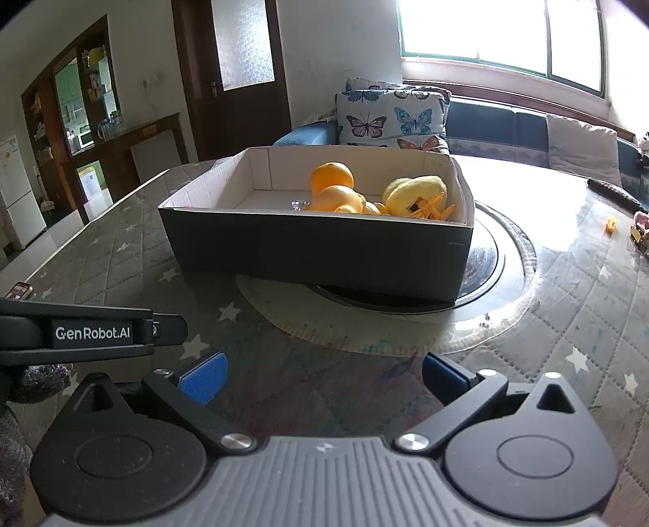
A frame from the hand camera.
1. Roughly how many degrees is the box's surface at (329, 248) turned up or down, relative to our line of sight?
down by 35 degrees
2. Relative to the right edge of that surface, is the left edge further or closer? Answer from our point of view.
further
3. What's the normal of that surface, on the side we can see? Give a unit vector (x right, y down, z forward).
(-0.26, 0.59, -0.76)
